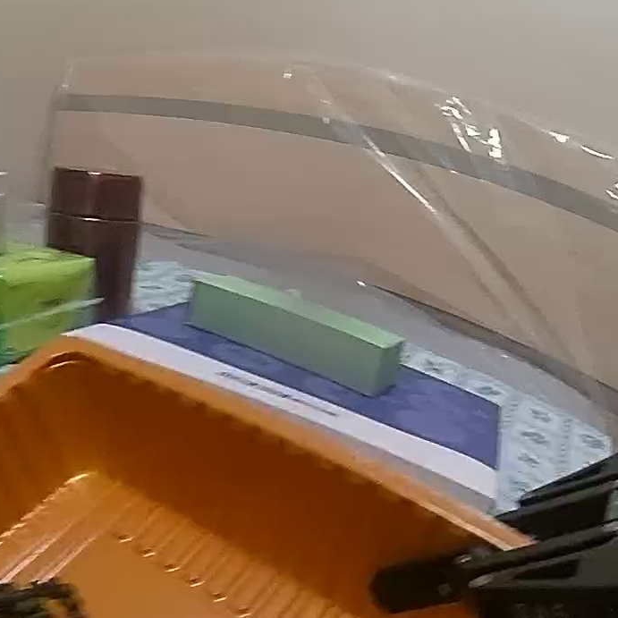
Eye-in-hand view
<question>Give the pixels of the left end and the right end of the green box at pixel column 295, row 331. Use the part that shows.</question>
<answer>column 191, row 295 and column 396, row 372</answer>
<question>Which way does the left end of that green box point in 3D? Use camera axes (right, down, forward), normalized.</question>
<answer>[-0.90, -0.29, 0.32]</answer>
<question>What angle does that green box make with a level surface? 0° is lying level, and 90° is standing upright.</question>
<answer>1°</answer>
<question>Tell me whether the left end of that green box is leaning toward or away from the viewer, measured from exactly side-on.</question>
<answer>away from the viewer</answer>
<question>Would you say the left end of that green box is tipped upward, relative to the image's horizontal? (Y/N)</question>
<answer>Y</answer>
